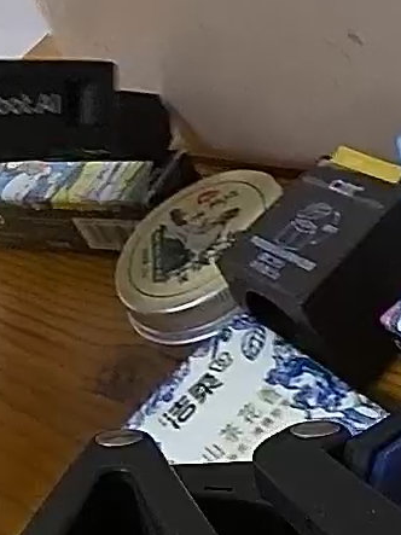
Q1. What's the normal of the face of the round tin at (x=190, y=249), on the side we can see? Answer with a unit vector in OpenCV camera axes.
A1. x=-0.47, y=-0.70, z=-0.54

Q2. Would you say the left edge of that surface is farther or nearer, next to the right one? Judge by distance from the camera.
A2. Farther.

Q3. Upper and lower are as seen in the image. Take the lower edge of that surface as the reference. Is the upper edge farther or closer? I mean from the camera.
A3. Farther.

